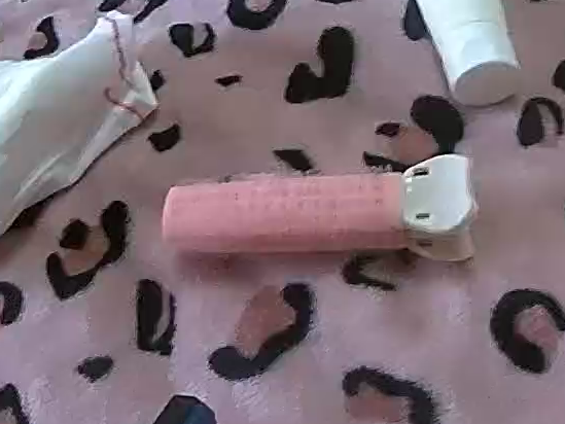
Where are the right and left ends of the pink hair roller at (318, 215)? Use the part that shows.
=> (476, 212) and (161, 218)
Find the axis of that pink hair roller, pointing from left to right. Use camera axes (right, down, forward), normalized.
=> x=0.97, y=-0.02, z=-0.23
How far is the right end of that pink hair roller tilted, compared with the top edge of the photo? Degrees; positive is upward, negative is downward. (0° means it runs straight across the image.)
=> 1
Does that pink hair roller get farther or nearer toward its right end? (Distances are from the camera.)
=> nearer
